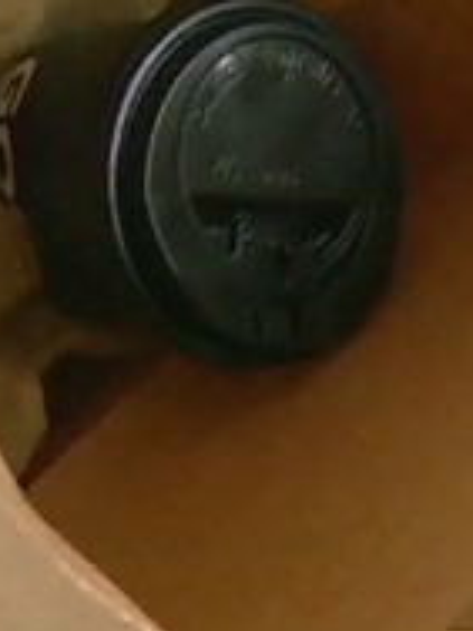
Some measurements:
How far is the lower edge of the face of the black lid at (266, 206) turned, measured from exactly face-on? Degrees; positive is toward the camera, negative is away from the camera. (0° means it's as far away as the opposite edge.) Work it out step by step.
Normal (right, down, forward): (0.40, 0.07, -0.91)
Result: -1
